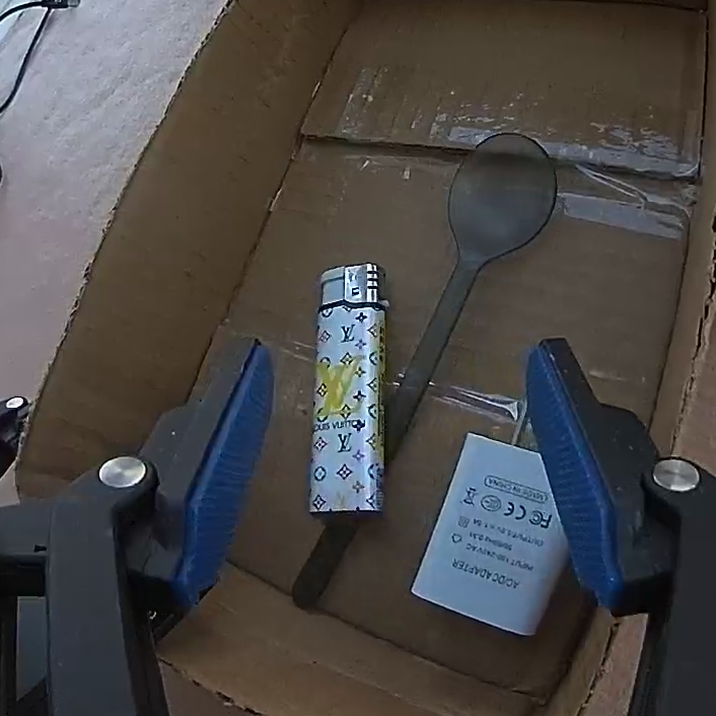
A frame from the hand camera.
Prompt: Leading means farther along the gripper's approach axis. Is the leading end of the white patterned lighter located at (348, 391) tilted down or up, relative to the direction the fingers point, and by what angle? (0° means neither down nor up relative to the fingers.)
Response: 46 degrees up

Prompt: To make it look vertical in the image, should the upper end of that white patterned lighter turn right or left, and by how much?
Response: turn it 1 degree left

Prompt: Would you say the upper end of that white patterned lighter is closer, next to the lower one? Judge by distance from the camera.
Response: no

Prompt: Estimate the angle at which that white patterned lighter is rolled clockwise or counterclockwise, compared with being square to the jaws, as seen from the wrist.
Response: 0 degrees

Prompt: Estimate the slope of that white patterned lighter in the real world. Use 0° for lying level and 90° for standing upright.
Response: 1 degree

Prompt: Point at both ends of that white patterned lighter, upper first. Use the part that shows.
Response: (352, 264) and (346, 518)

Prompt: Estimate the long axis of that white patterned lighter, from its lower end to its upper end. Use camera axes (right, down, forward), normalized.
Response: (0.03, -0.97, 0.24)

